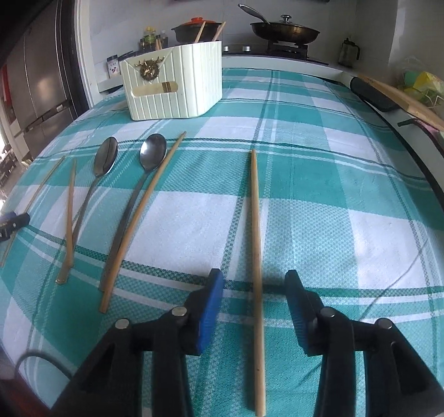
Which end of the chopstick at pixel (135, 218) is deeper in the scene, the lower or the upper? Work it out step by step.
Ends: upper (185, 131); lower (102, 312)
Axis, lower to upper (right, down, forward): (0.17, -0.76, 0.62)
Result: the upper end
